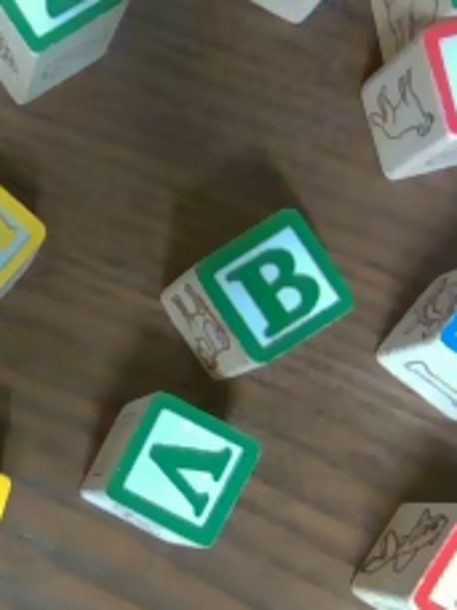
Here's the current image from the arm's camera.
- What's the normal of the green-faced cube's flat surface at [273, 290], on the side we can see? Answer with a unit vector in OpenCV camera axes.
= x=0.32, y=-0.20, z=-0.93
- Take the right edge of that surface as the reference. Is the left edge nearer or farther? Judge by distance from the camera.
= nearer
